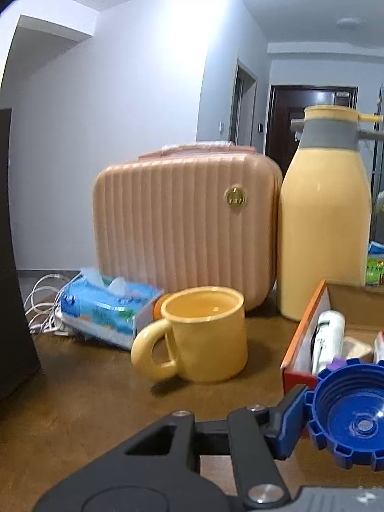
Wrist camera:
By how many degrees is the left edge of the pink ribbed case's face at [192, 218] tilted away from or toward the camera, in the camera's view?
22° away from the camera
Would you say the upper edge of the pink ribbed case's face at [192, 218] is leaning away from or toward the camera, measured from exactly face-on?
Toward the camera
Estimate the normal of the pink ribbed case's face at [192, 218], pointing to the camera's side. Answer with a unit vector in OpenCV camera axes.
x=-0.36, y=0.24, z=-0.90
